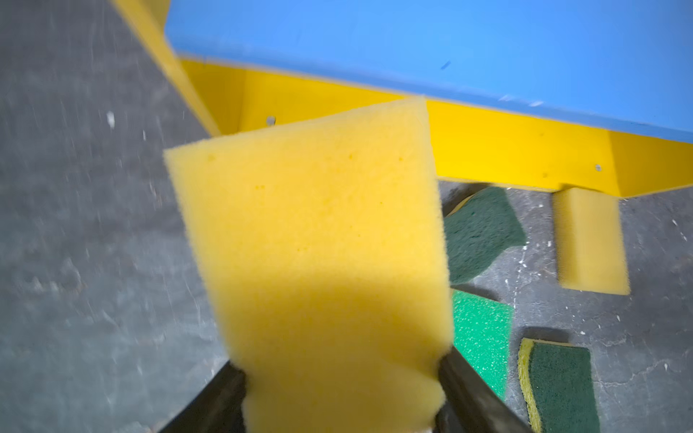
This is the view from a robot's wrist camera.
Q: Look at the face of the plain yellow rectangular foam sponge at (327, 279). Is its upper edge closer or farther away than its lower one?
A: Closer.
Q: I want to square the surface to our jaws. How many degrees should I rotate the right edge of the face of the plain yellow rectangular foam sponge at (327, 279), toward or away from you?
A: Turn it toward me by 4°.
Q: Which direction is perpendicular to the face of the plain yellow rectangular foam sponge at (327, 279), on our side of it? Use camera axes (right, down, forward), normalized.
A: x=0.08, y=0.19, z=-0.98
